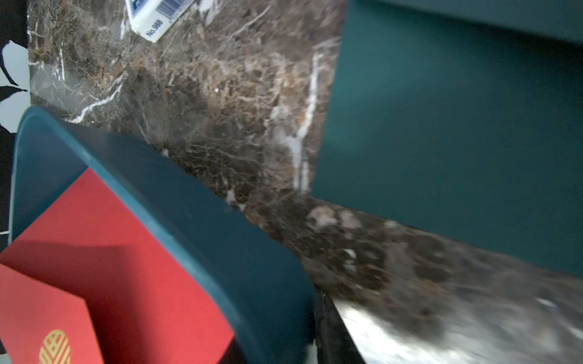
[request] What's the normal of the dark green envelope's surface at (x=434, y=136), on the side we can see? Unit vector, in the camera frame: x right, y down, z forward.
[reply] (-0.44, 0.03, -0.90)
